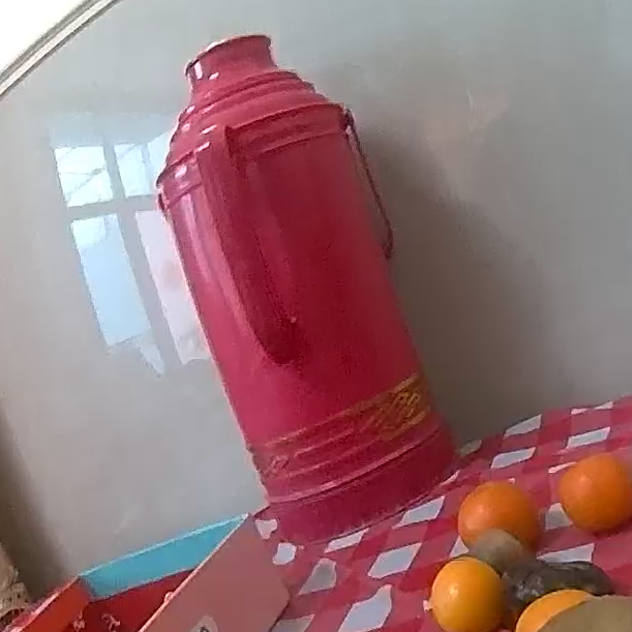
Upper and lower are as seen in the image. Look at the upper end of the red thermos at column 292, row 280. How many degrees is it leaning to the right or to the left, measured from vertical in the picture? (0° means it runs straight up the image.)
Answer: to the left by 16°
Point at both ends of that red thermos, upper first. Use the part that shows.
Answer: column 237, row 35 and column 373, row 521
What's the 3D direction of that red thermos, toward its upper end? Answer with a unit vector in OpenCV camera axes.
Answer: [-0.32, -0.95, -0.04]
